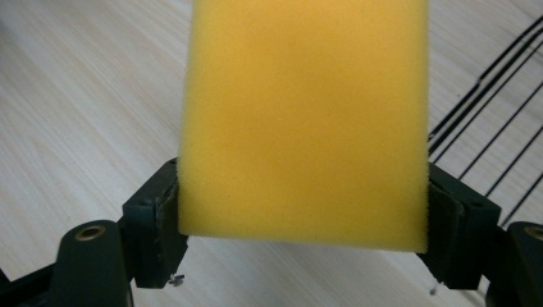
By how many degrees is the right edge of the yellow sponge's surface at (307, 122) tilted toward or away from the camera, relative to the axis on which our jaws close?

Toward by 2 degrees.

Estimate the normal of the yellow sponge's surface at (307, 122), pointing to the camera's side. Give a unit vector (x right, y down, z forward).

[-0.03, 0.00, -1.00]

